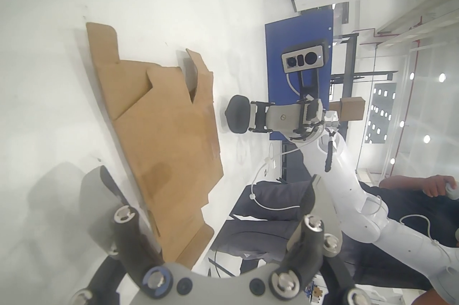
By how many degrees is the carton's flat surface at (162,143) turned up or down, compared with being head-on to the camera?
down by 1 deg

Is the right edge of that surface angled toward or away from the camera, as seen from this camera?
away

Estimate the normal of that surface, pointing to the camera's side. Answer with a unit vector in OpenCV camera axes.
x=0.88, y=0.06, z=-0.47

